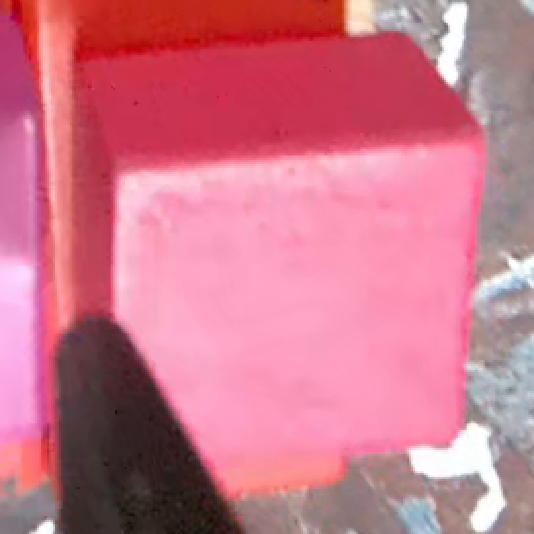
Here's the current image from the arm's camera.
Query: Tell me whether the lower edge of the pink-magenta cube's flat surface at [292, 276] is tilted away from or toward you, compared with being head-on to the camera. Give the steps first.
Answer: Normal (right, down, forward): (0.29, 0.62, -0.73)
Result: away
